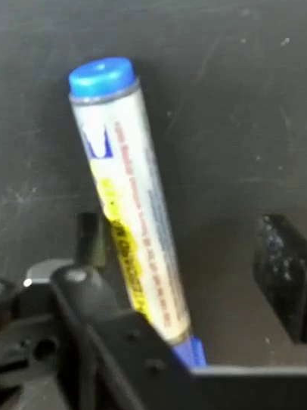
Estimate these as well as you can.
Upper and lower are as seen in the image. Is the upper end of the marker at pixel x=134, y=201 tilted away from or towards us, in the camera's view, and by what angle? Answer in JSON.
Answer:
{"direction": "towards", "degrees": 31}
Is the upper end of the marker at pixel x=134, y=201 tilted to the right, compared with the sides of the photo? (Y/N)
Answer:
N
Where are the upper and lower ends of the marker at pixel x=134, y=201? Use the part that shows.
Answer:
x=97, y=60 and x=172, y=347
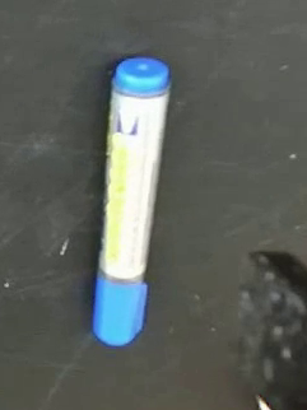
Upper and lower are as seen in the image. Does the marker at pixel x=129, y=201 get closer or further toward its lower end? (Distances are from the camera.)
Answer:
Further
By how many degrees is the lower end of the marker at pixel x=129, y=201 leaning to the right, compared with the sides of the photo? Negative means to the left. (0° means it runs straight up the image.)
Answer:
-5
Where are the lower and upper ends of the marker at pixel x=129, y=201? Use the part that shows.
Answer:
x=115, y=346 and x=142, y=57
